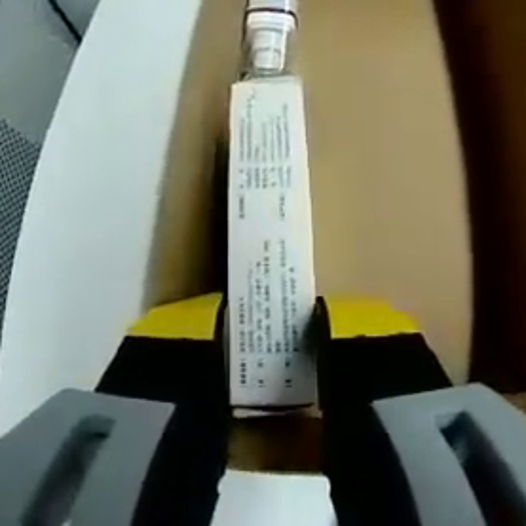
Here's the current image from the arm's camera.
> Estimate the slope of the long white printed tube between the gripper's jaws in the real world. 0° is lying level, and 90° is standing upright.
3 deg
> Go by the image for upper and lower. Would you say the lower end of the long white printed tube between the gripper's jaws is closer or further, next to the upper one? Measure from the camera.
closer
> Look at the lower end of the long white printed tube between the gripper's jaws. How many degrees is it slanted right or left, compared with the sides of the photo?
0 deg
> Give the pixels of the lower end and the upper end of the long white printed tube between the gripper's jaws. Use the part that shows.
(270, 408) and (270, 76)
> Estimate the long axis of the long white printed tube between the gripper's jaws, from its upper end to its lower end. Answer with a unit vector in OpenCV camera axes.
x=-0.01, y=0.98, z=-0.18
